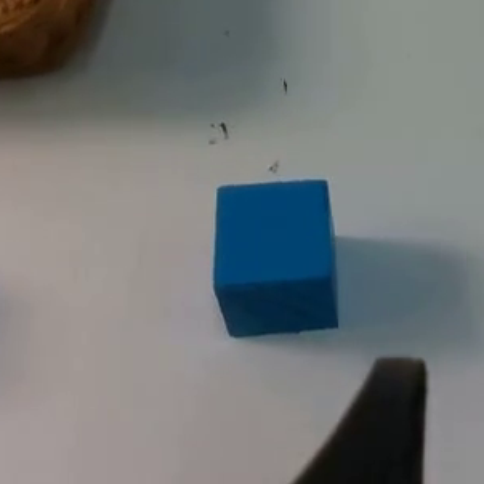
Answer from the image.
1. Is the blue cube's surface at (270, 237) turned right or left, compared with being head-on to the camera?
Left
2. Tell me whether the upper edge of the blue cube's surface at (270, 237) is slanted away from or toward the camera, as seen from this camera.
Away
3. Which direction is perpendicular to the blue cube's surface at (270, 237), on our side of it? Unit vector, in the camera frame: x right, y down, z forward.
[-0.14, -0.53, -0.83]
